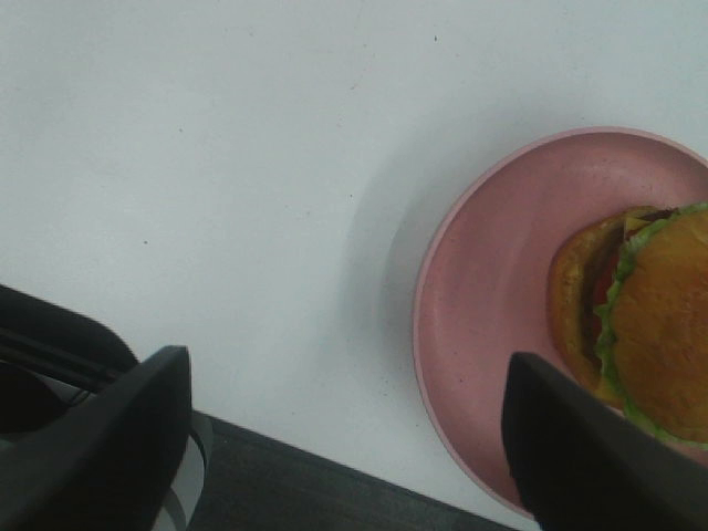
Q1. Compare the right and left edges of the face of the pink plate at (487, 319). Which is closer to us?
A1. left

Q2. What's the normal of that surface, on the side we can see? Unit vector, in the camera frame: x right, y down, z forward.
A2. (0.17, 0.02, -0.98)

